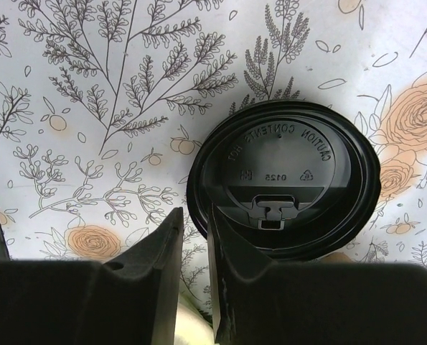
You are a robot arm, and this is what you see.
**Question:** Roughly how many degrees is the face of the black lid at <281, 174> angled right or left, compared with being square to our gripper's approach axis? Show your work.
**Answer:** Normal (right, down, forward): x=-0.07, y=0.45, z=-0.89
Fingers: x=-0.03, y=-0.76, z=0.65
Result: Left by 7°

